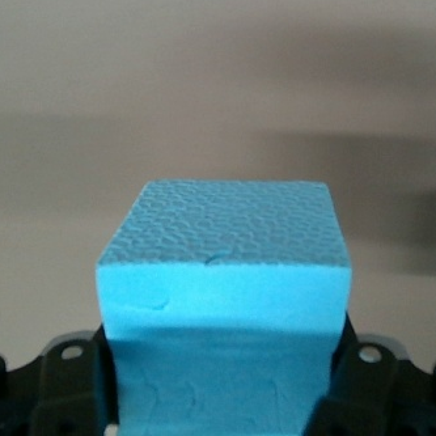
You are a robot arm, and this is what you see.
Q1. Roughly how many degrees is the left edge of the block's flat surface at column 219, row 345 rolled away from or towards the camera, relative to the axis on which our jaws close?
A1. 0 degrees.

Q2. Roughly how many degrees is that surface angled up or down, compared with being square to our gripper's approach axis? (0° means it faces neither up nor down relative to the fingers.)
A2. Down by 6 degrees.

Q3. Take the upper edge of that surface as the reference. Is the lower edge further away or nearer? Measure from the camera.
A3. Further away.

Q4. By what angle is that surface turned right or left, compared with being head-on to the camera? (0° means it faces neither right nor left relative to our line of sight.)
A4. Left by 5 degrees.

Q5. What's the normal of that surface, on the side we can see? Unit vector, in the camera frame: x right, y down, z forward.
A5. [-0.09, 0.39, -0.92]

